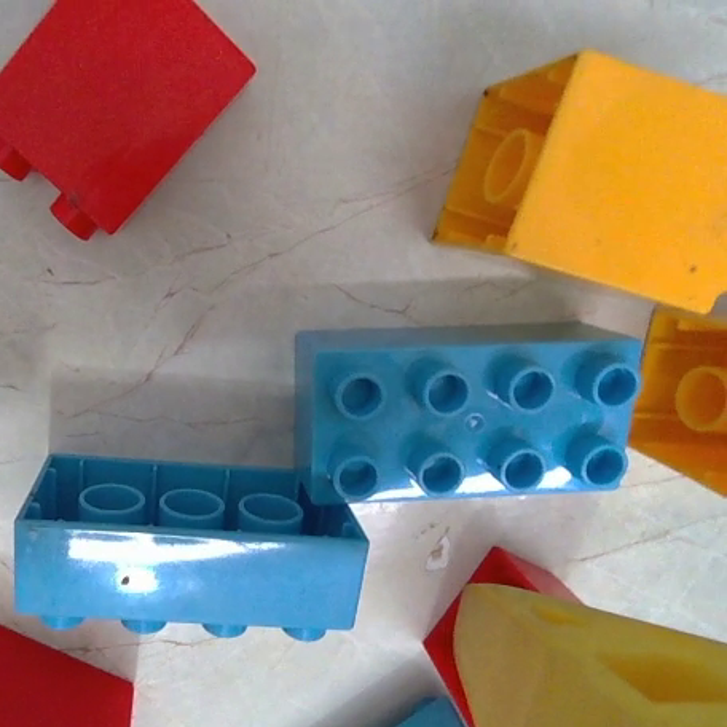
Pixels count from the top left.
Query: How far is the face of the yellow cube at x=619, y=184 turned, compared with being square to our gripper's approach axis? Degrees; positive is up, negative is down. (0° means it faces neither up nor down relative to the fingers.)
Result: 10
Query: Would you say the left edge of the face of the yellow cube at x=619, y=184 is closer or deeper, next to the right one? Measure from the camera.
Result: Closer
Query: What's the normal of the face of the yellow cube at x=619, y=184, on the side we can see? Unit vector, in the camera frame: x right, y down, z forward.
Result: x=0.27, y=0.24, z=-0.93
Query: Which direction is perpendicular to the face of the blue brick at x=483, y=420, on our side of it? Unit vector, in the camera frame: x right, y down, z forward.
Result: x=0.29, y=0.16, z=-0.94
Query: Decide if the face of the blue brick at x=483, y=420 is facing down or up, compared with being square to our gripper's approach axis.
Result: Up
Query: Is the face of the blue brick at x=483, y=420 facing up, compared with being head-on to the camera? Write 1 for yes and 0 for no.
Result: 0
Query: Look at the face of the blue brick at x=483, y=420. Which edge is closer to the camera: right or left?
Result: The left edge
